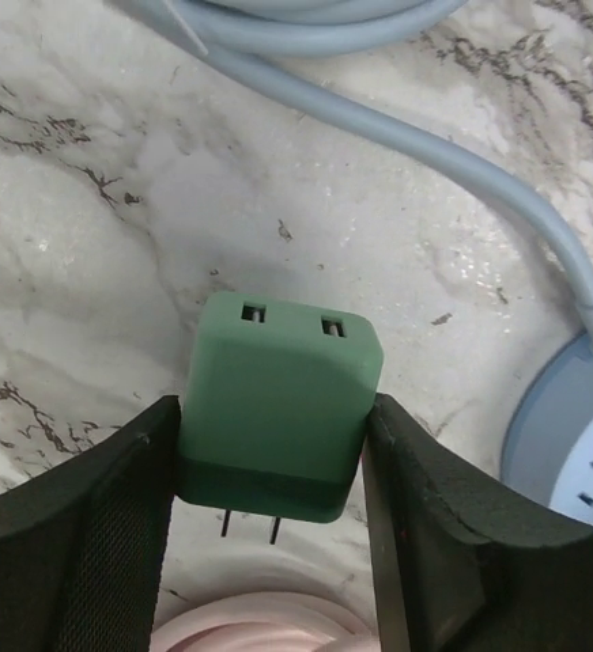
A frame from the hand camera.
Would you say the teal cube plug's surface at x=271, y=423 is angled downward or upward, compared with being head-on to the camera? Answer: downward
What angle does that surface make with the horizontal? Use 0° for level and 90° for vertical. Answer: 8 degrees
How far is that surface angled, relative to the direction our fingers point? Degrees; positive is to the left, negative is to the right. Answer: 0
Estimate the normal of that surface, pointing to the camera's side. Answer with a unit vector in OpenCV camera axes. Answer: x=0.01, y=0.34, z=-0.94
